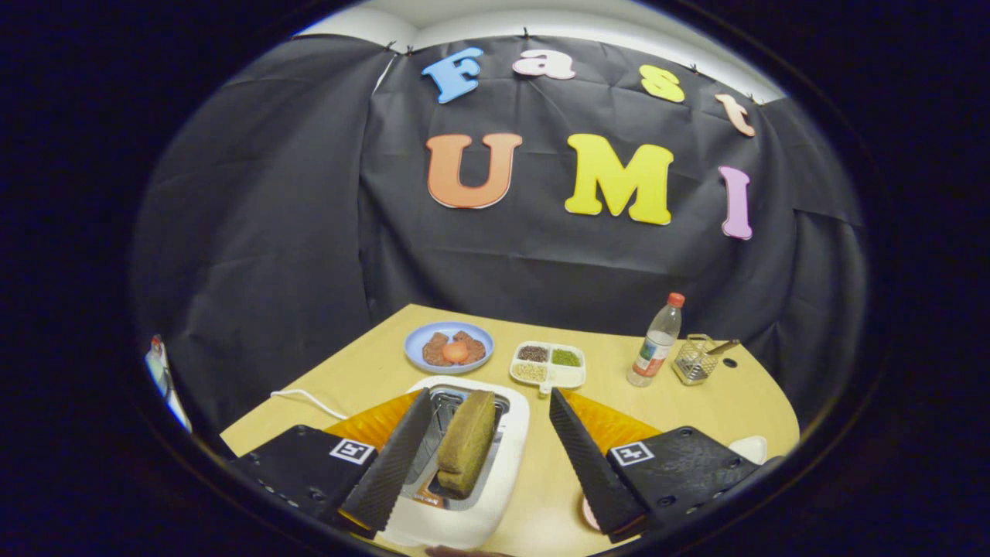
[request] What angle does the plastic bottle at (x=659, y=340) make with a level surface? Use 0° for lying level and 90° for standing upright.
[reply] 83°
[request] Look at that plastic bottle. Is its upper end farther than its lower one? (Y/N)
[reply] N
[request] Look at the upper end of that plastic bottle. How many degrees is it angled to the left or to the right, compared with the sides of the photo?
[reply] 23° right
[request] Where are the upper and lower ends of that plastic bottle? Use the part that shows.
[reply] (x=676, y=292) and (x=636, y=385)
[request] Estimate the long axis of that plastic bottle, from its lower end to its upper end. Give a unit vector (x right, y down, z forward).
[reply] (0.14, -0.97, -0.21)
